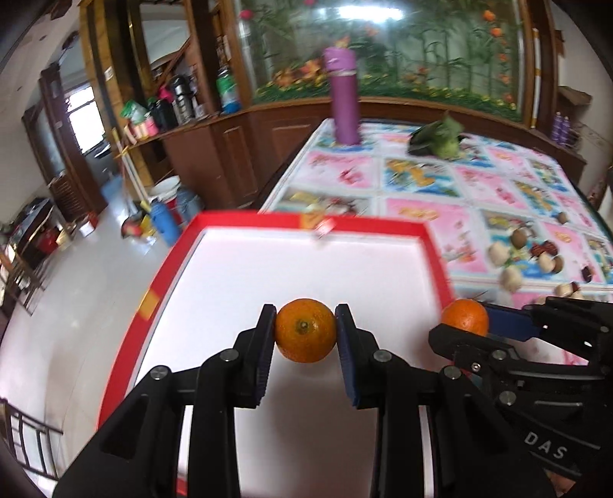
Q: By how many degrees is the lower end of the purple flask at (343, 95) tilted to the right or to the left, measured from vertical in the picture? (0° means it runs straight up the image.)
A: 6 degrees right
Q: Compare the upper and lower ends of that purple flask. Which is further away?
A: lower
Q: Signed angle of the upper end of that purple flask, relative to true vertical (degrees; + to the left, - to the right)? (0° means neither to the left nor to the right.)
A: 4
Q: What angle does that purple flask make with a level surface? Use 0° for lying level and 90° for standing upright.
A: 85 degrees
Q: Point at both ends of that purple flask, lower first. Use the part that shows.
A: (348, 144) and (337, 46)
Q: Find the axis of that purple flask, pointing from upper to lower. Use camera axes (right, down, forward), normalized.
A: (0.14, 0.69, 0.71)
